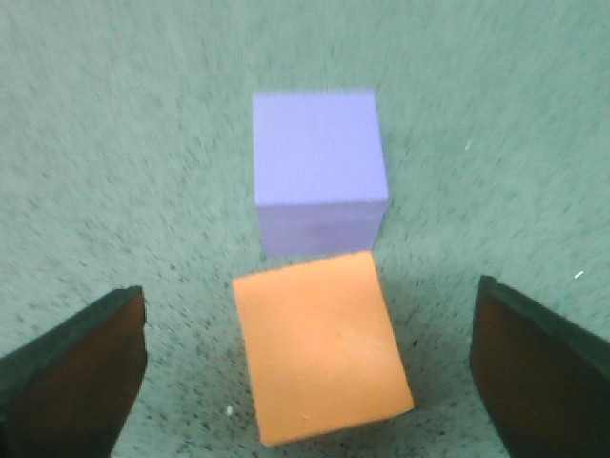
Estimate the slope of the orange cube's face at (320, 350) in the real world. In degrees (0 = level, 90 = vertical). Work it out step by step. Normal (right, down, forward): x=0.00, y=-0.43, z=-0.90
Up: x=0.01, y=-0.42, z=-0.91
Result: 1 deg.
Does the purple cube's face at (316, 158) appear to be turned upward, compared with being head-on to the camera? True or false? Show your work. Normal (right, down, forward): x=-0.01, y=-0.40, z=-0.92
Result: True.
